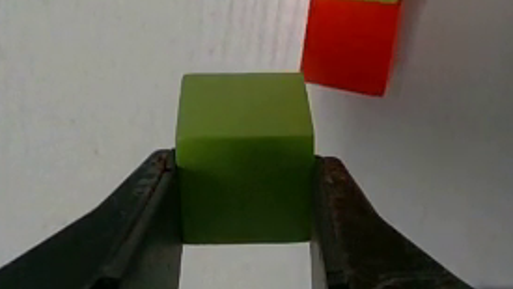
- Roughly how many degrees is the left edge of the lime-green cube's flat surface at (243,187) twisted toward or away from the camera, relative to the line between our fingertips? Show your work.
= Normal (right, down, forward): (0.01, 0.48, -0.87)
Line between the fingertips: (1.00, 0.00, -0.04)
Result: 2 degrees toward
